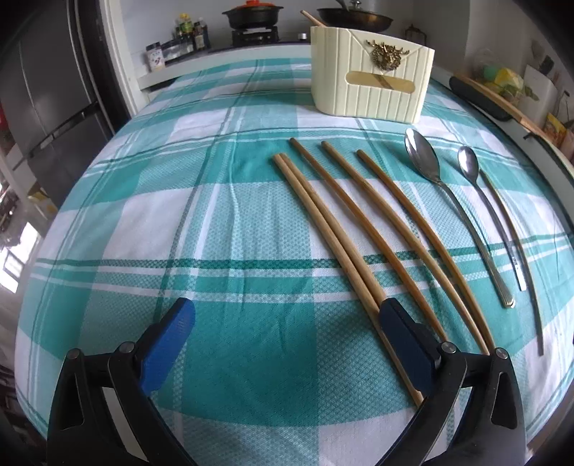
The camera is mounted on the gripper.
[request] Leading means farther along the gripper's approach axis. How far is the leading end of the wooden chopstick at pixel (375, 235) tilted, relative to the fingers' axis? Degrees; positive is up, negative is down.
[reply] 38
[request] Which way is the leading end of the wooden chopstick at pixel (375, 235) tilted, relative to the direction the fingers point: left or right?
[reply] Left
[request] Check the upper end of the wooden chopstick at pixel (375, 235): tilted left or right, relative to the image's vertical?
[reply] Left
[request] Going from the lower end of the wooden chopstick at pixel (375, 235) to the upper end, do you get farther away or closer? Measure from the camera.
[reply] Farther away
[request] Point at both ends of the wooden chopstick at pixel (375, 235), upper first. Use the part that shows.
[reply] (290, 138) and (444, 341)
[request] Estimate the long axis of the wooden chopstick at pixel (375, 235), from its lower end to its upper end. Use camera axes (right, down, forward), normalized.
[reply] x=-0.40, y=-0.73, z=0.56
